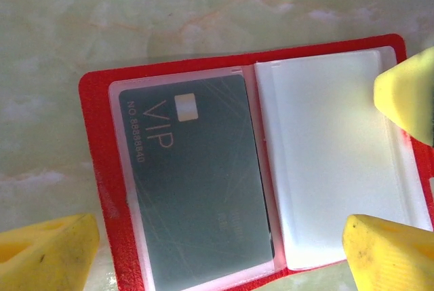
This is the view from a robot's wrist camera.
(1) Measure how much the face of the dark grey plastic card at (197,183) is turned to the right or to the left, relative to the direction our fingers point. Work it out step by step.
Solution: Normal (right, down, forward): (0.20, 0.04, -0.98)
Fingers: (0.02, -0.54, 0.84)
Result: 14° right
